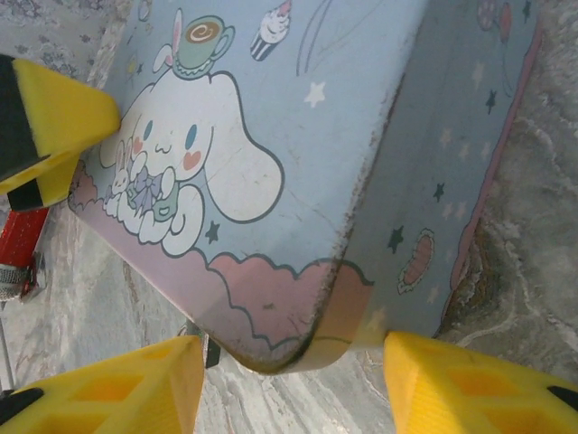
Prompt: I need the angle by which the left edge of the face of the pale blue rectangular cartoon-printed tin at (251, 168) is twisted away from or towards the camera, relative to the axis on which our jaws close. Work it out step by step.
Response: Normal (right, down, forward): (-0.65, -0.21, -0.73)
Line between the fingertips: (1.00, -0.02, -0.01)
Result: away by 40°

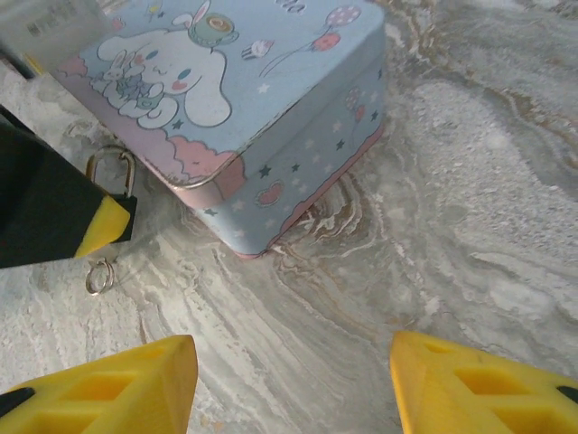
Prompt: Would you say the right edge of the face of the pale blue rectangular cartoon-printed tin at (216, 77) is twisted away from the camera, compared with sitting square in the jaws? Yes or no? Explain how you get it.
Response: Normal (right, down, forward): (-0.23, -0.47, -0.85)
Line between the fingertips: (1.00, -0.02, -0.01)
Result: no

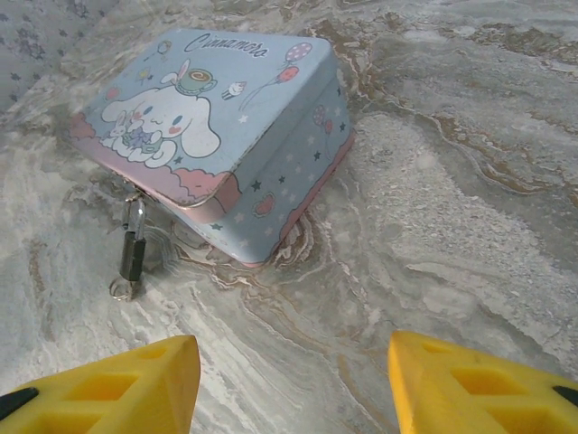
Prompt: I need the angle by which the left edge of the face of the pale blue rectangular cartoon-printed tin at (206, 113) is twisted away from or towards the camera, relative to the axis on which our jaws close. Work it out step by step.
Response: Normal (right, down, forward): (-0.35, -0.51, -0.78)
Line between the fingertips: (1.00, -0.02, -0.01)
Result: away by 19°

